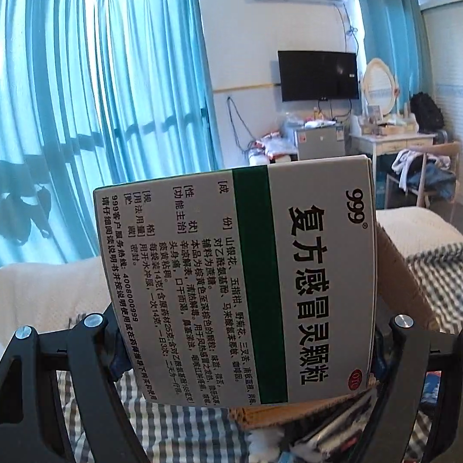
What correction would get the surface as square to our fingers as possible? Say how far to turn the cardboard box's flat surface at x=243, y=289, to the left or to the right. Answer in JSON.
{"turn": "right", "degrees": 3}
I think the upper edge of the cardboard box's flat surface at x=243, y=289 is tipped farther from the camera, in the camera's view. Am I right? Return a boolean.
False
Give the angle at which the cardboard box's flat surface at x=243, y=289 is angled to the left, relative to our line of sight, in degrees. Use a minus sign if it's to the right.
3
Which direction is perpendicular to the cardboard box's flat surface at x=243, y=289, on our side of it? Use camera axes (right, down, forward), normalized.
(-0.10, 0.15, -0.98)
